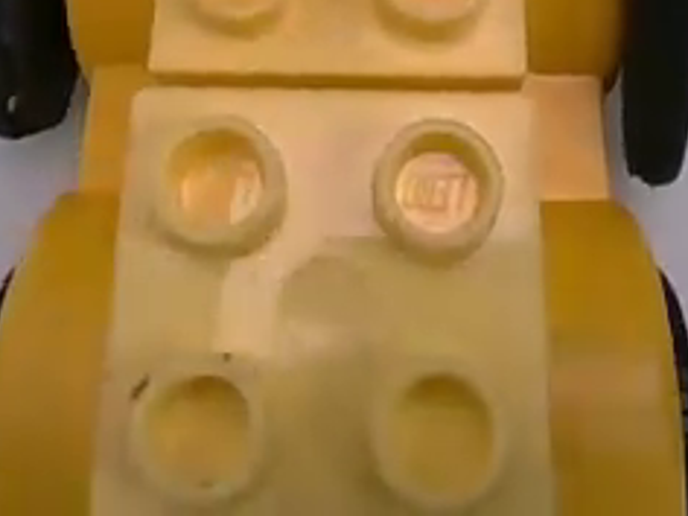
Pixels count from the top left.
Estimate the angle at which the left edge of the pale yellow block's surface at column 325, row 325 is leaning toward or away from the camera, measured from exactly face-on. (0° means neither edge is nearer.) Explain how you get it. Normal (right, down, forward): (-0.05, -0.11, -0.99)
Result: 4 degrees away
